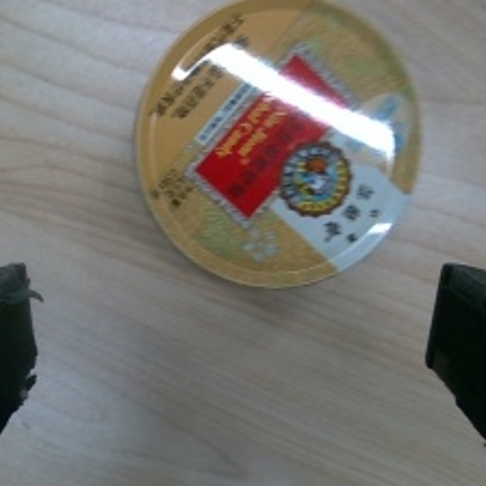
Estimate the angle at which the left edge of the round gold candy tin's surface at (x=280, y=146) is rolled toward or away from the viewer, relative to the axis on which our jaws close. toward the viewer by 2 degrees
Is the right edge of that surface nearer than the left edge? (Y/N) N
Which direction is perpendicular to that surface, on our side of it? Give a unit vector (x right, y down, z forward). [0.15, 0.13, -0.98]
